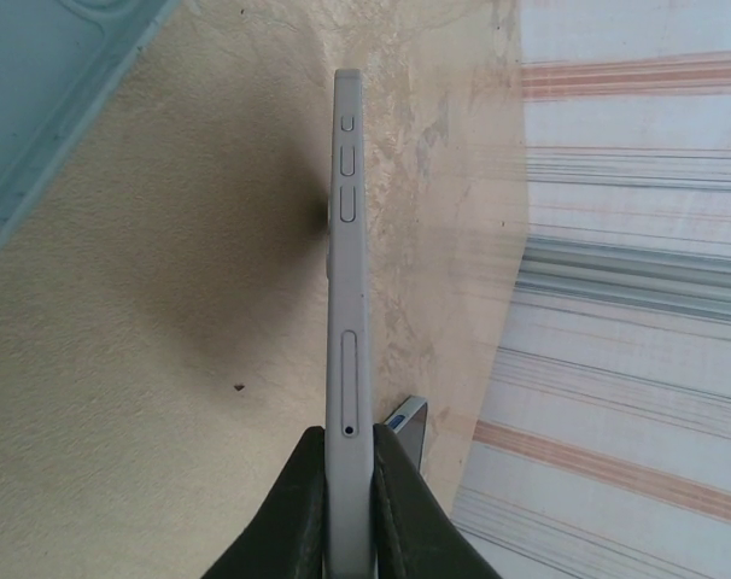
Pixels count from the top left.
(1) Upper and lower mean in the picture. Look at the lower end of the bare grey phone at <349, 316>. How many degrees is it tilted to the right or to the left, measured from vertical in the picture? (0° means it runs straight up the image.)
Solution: To the right by 1 deg.
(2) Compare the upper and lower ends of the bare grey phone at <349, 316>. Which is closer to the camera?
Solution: The lower end.
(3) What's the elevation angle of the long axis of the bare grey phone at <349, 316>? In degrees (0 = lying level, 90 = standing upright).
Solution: 23 deg.
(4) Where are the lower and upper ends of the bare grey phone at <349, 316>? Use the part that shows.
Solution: <351, 578> and <346, 70>
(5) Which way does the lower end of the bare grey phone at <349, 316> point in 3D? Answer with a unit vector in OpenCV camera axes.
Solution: x=0.03, y=0.85, z=-0.53
